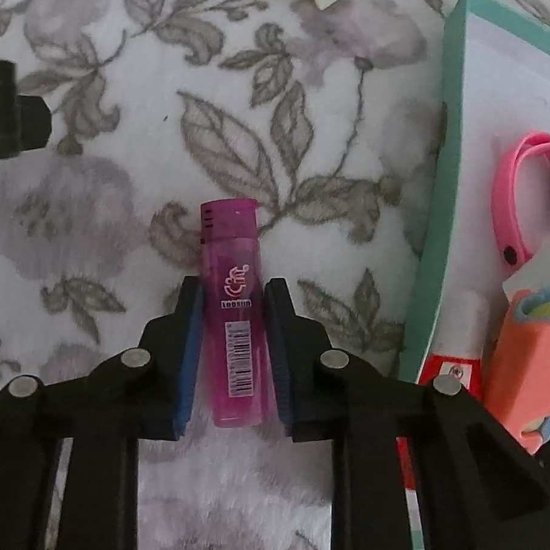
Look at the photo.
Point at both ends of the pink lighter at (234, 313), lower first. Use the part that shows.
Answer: (241, 427) and (227, 199)
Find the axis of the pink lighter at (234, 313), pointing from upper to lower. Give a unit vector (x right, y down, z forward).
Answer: (0.08, 1.00, -0.03)
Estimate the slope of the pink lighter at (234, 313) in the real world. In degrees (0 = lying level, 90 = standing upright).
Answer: 0°.
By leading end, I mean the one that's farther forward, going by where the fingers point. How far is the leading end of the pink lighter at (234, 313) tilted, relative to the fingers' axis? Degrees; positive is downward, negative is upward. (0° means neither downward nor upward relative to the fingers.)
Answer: -60
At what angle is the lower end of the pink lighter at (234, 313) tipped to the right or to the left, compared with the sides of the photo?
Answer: 4° right.
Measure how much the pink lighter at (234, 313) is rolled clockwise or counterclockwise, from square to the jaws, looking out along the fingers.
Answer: 4° CCW.
